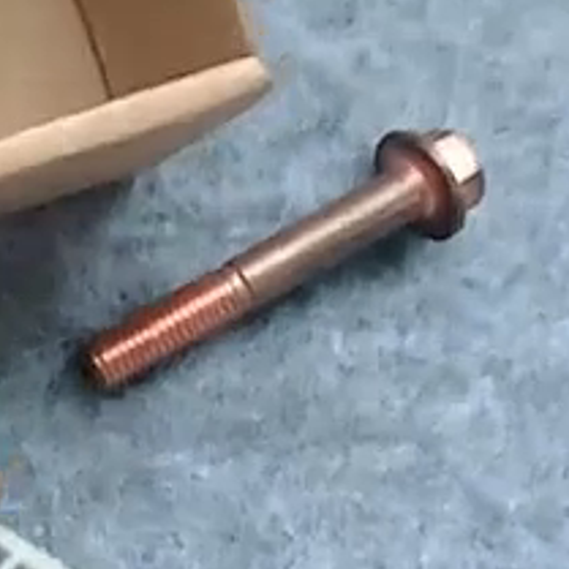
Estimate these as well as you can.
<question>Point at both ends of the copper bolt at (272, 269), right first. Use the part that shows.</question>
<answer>(476, 153) and (88, 375)</answer>
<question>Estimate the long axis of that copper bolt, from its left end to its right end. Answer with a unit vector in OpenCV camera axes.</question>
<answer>[0.80, -0.48, 0.36]</answer>
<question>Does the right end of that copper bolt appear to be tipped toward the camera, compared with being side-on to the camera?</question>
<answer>No.</answer>
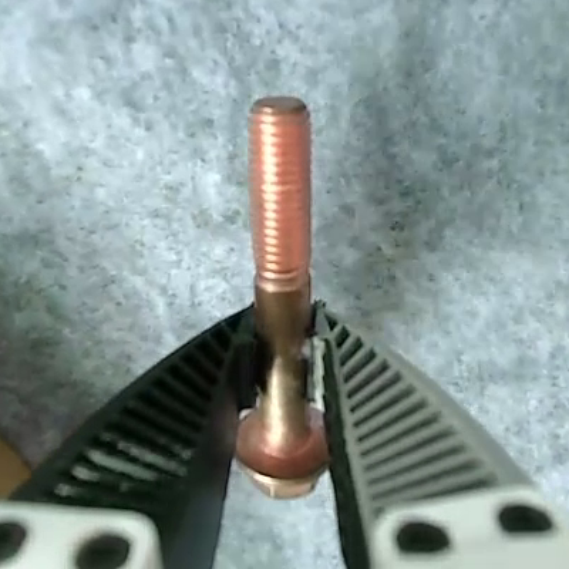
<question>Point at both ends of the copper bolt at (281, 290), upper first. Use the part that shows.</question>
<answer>(277, 97) and (286, 496)</answer>
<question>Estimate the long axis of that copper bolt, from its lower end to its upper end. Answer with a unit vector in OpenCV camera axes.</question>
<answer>[-0.02, -0.84, -0.54]</answer>
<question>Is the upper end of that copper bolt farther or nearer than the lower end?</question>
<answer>Nearer.</answer>
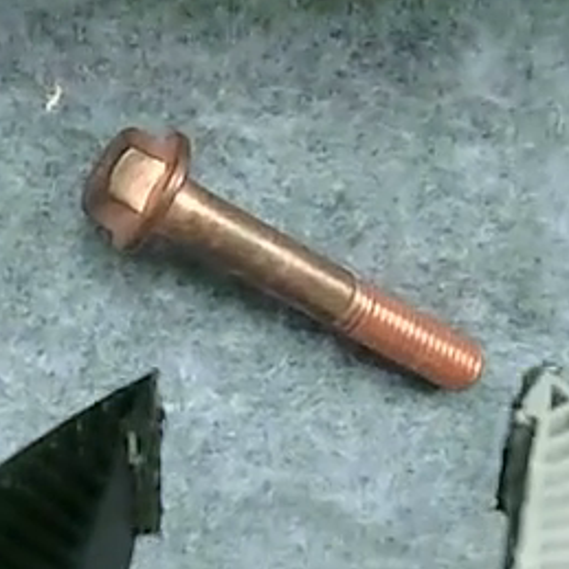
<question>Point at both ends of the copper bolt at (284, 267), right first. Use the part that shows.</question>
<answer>(477, 379) and (98, 158)</answer>
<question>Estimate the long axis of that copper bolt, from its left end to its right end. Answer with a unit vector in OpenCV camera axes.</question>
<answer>[0.78, 0.45, 0.43]</answer>
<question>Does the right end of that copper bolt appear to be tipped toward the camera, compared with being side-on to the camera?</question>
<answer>No.</answer>
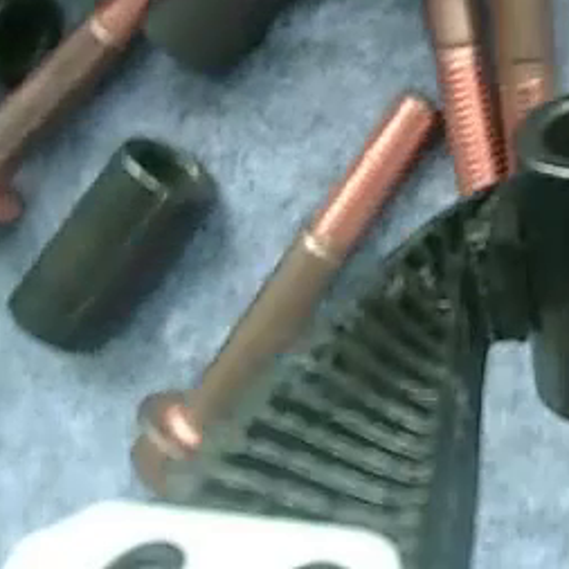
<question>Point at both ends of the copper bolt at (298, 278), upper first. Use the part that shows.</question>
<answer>(431, 104) and (142, 483)</answer>
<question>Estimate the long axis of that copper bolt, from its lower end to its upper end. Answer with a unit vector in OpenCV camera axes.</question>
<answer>[0.55, -0.77, -0.33]</answer>
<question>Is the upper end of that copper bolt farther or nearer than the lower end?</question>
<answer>Nearer.</answer>
